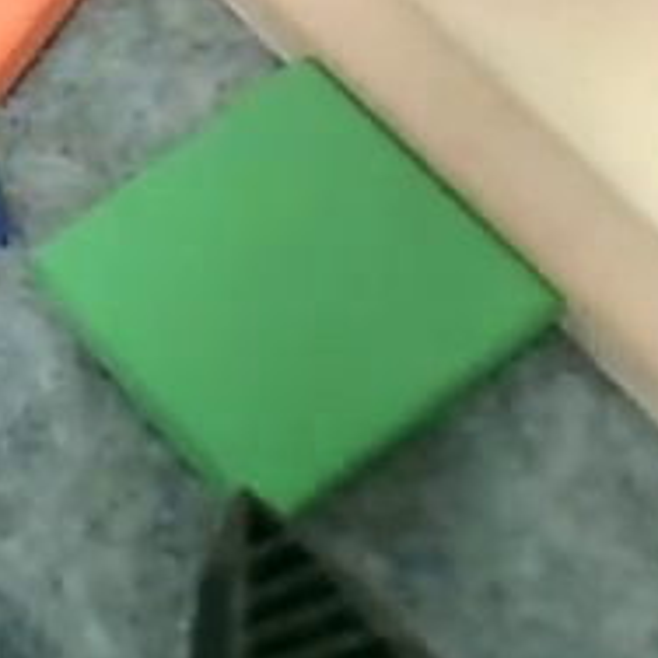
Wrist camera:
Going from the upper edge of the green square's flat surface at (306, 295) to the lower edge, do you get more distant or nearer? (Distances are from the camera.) Nearer
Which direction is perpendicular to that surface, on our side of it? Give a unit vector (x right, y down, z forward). [0.13, -0.34, -0.93]
